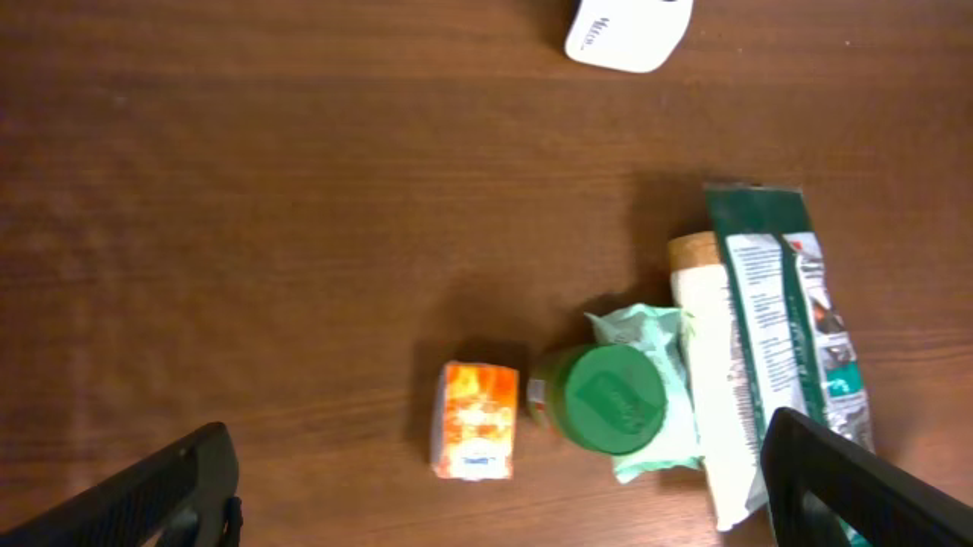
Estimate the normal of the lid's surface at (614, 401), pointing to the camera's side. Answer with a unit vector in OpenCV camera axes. x=0.19, y=-0.19, z=-0.96
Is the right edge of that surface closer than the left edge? no
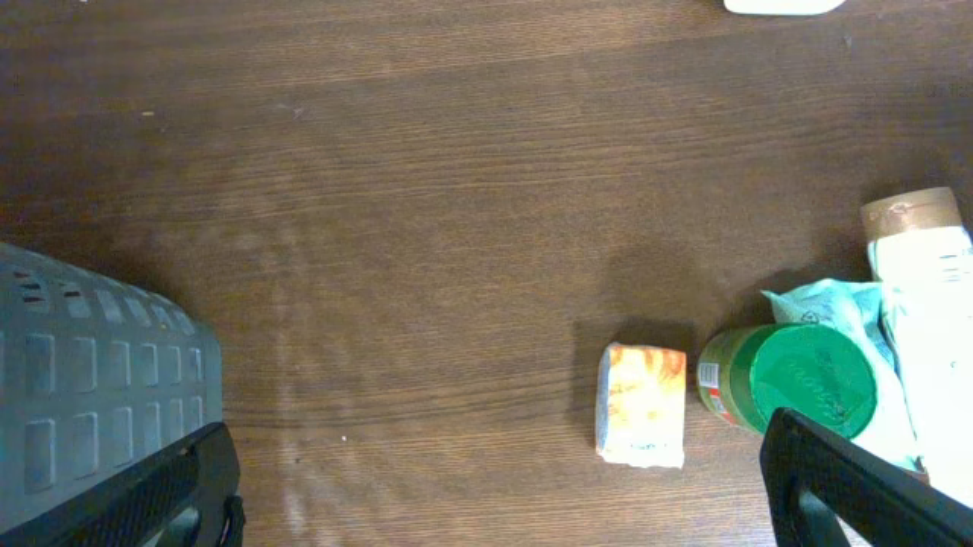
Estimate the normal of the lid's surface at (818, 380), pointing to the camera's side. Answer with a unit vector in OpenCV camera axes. x=-0.08, y=-0.15, z=-0.99
